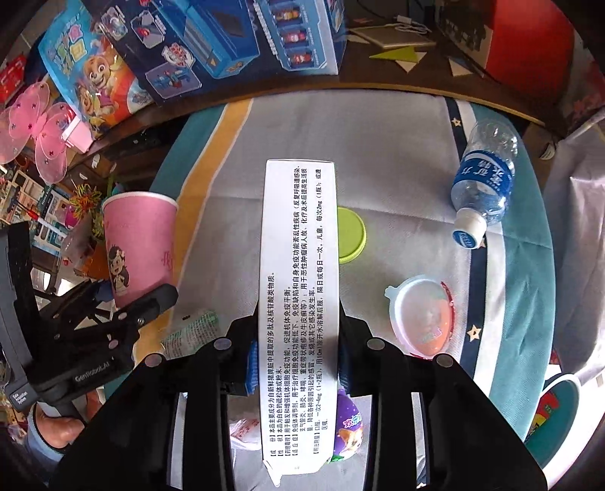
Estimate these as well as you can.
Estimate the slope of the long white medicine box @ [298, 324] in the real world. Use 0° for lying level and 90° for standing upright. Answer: 8 degrees
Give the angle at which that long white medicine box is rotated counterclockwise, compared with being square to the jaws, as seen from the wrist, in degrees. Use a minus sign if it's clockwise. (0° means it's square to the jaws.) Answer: -1
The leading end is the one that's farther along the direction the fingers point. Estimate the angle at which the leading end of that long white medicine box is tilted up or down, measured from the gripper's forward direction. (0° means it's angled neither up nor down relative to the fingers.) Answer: 63 degrees up
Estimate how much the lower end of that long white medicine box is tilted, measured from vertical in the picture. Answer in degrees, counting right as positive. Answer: -1
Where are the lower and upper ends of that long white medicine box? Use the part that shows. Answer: [295, 485] and [301, 159]
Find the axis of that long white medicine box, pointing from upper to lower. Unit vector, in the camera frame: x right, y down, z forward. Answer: x=-0.01, y=0.98, z=-0.20
